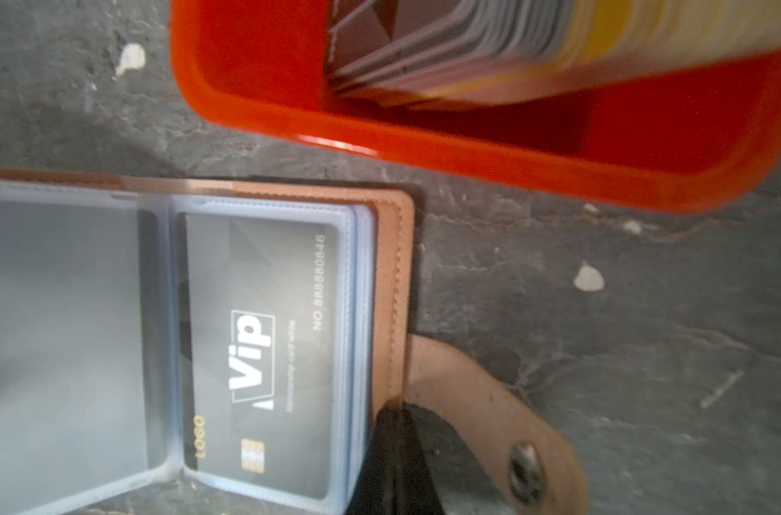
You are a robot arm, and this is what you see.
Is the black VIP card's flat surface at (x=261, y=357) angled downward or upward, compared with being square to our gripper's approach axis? Up.
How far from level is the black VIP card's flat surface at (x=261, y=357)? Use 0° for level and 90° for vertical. 1°.
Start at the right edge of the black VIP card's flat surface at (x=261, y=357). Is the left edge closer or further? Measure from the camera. Further.
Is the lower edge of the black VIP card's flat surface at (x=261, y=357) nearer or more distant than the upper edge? More distant.
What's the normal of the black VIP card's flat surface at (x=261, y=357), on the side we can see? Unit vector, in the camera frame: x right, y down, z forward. [-0.17, 0.14, -0.97]
